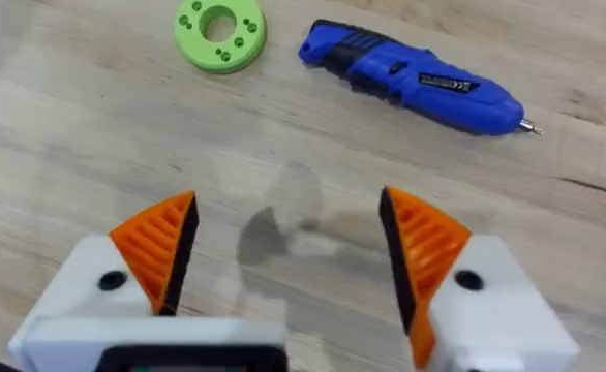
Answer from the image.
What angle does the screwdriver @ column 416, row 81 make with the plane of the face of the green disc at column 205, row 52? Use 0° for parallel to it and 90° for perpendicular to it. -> 3 deg
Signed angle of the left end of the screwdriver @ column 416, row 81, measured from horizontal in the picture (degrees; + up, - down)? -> 24
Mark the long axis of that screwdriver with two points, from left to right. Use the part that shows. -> column 306, row 32 and column 540, row 136
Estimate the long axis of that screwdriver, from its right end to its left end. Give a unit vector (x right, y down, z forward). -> [-0.89, -0.45, 0.09]
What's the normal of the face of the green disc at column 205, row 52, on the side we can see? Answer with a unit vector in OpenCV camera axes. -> [-0.01, -0.06, -1.00]
